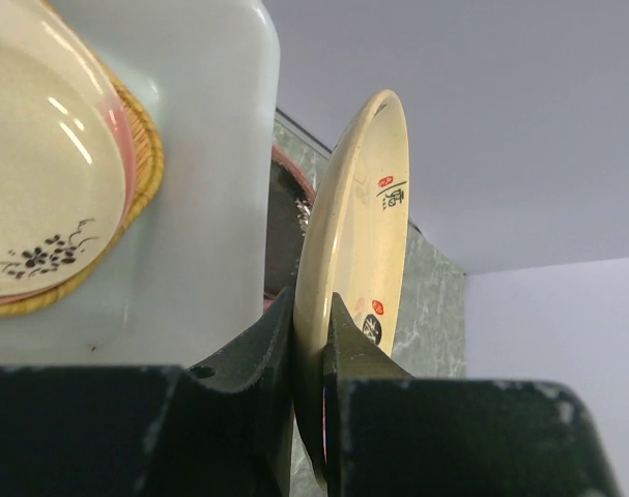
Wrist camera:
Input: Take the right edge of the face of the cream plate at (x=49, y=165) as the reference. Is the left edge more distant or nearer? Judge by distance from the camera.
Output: Nearer
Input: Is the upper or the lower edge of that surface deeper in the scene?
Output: The upper edge
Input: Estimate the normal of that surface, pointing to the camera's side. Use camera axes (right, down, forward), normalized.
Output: x=0.75, y=-0.12, z=-0.65
